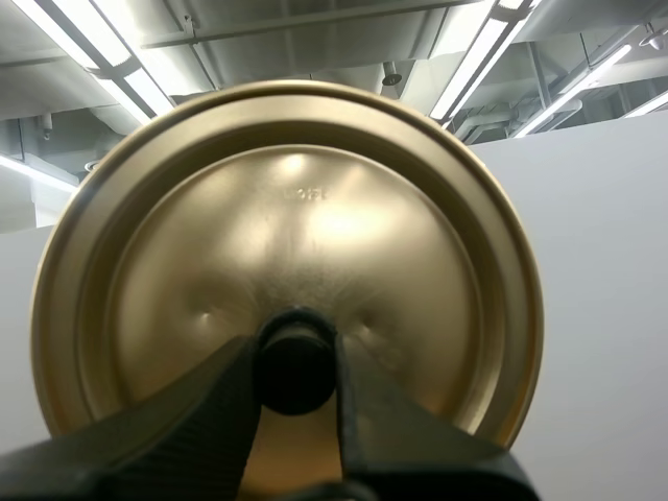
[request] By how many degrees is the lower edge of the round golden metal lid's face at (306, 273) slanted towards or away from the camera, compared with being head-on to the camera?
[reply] Away by 5°.
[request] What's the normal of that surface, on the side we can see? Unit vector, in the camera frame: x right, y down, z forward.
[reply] x=0.04, y=0.03, z=-1.00
